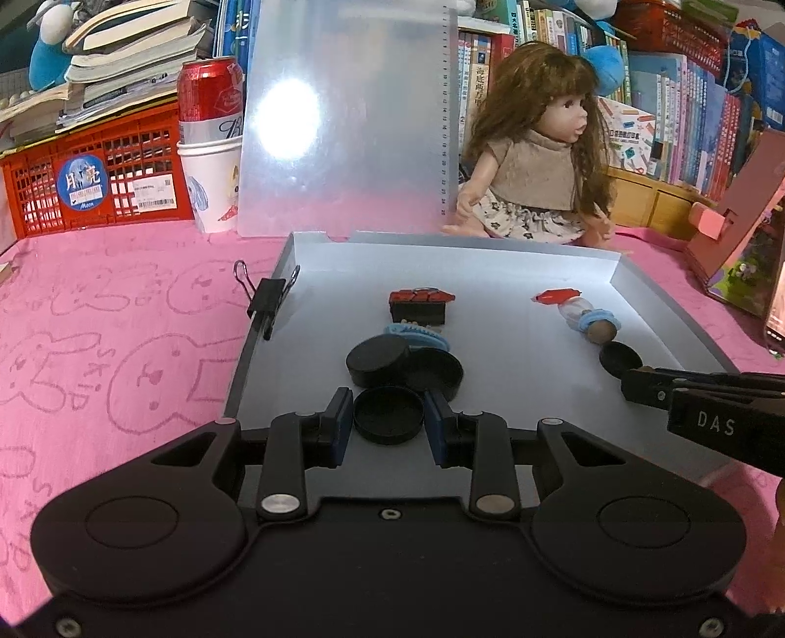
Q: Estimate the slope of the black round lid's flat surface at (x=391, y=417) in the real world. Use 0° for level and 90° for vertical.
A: 7 degrees.
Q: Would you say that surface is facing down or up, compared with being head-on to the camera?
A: Up.
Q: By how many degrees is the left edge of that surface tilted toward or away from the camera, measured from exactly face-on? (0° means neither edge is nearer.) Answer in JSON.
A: {"direction": "toward", "degrees": 1}
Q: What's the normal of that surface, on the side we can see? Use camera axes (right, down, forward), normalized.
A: [0.01, -0.74, -0.67]
